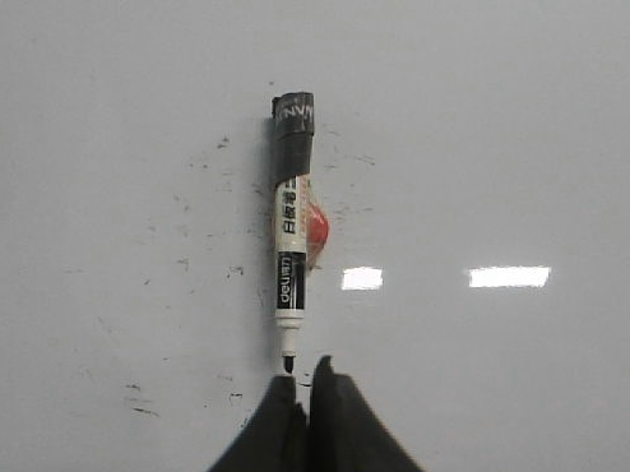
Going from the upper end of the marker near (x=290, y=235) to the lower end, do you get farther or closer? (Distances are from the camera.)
Closer
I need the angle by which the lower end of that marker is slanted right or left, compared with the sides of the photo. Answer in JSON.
{"direction": "none", "degrees": 0}
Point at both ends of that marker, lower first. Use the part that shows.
(x=289, y=373) and (x=292, y=92)
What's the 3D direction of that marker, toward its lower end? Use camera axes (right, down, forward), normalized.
(-0.01, 0.99, -0.14)
